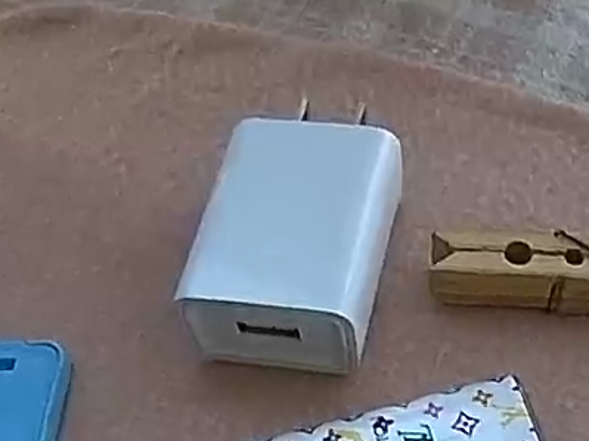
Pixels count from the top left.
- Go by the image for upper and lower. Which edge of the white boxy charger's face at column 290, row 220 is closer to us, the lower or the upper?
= Lower.
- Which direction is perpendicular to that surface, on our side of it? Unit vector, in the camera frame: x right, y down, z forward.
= (-0.10, -0.61, -0.79)
